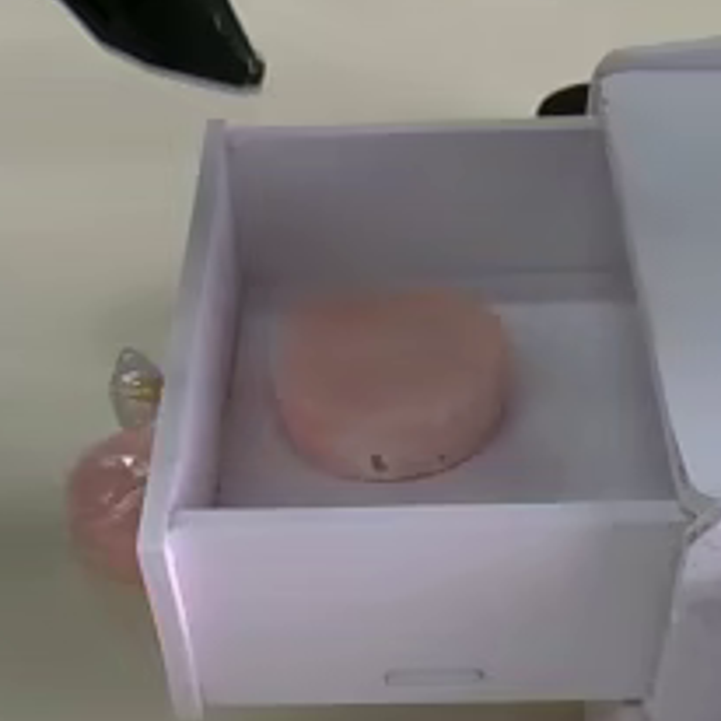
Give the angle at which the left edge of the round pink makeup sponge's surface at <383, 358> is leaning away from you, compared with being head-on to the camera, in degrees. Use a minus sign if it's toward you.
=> 2
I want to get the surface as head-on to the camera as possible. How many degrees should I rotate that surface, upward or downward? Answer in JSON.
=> {"turn": "down", "degrees": 53}
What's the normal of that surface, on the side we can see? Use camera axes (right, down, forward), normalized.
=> (-0.03, -0.80, -0.60)
